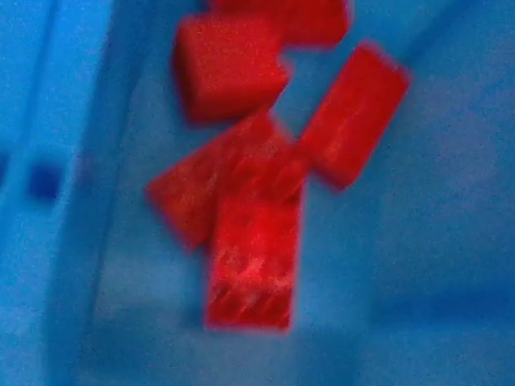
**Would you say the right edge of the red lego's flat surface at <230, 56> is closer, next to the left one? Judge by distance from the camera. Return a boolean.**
false

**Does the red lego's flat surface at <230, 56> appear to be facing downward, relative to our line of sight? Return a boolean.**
false

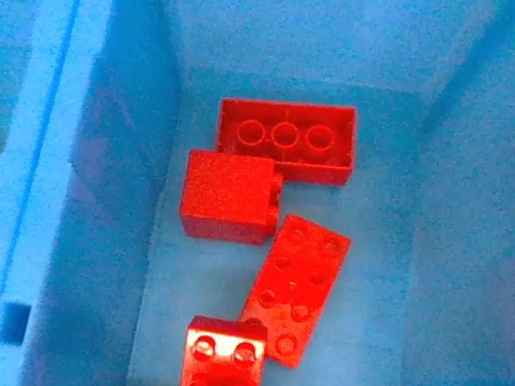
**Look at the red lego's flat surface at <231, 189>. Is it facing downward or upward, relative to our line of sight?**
upward

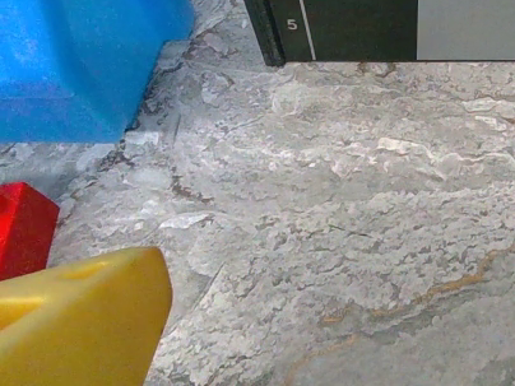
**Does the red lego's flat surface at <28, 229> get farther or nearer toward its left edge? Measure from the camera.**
nearer

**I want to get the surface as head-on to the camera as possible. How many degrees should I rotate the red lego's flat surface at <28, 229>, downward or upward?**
turn it downward by 8 degrees

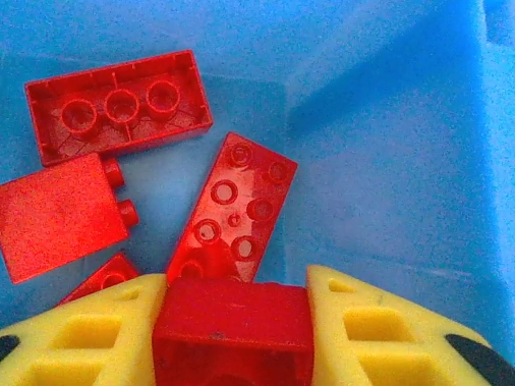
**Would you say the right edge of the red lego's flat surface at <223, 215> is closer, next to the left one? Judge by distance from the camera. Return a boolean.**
false

